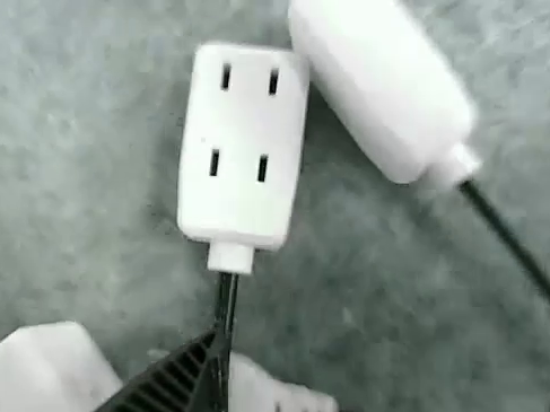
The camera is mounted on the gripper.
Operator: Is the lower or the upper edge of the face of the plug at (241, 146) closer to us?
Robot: the lower edge
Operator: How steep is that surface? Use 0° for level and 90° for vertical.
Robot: 2 degrees
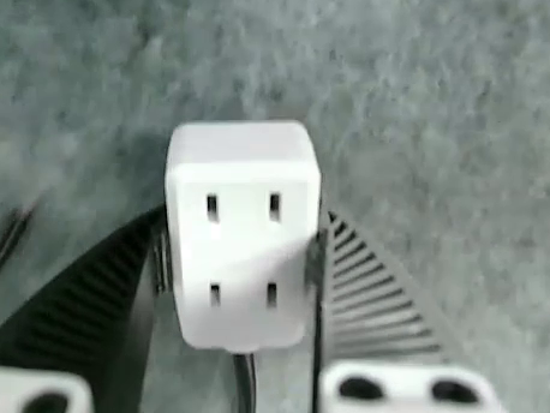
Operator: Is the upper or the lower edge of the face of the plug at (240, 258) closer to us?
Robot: the upper edge
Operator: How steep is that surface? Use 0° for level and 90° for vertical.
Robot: 3 degrees
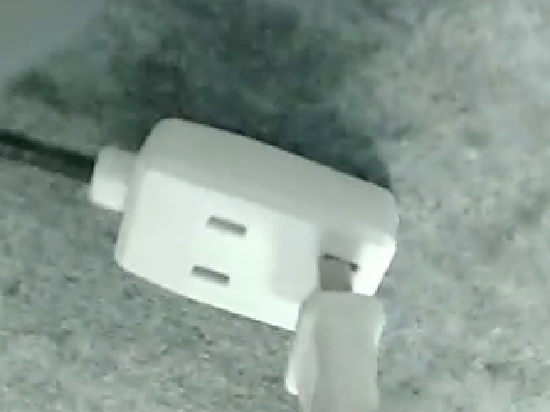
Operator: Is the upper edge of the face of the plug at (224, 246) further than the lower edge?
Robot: no
